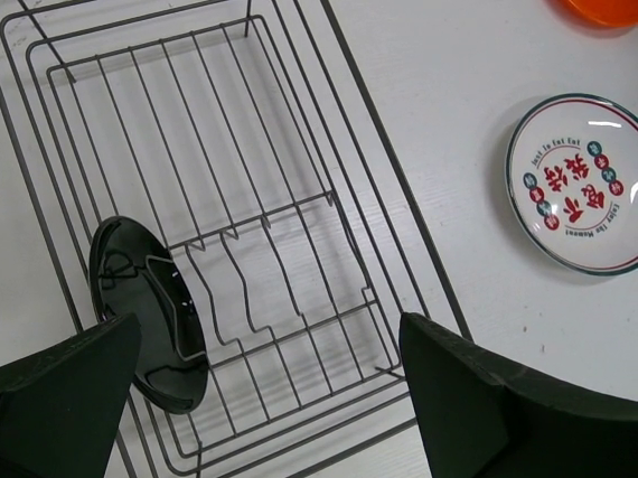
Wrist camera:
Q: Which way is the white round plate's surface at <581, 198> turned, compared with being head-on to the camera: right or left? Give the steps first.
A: Normal (right, down, forward): x=0.23, y=-0.21, z=-0.95
Result: Right.
